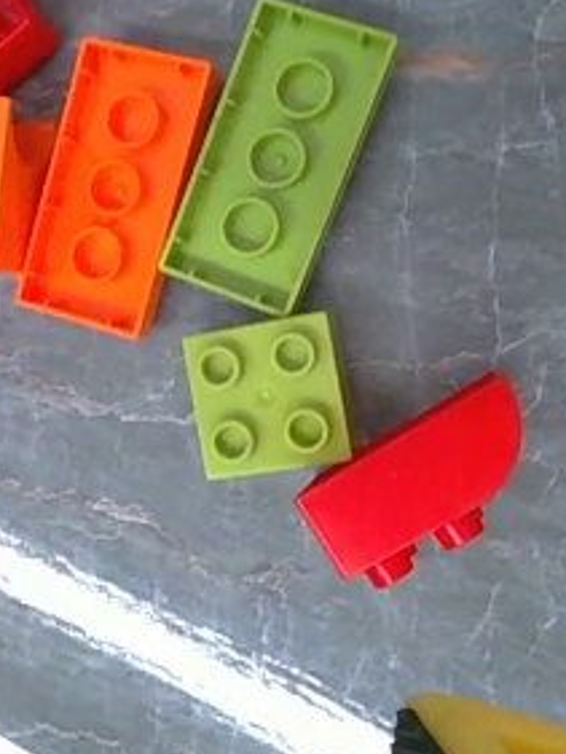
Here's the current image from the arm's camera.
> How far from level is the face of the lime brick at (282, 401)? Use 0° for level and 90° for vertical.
1 degree.
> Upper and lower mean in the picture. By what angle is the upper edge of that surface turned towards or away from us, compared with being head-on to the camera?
Towards us by 3 degrees.
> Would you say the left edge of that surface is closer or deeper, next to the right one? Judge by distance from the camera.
Deeper.
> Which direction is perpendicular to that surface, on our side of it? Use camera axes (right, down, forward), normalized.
[-0.17, 0.03, -0.99]
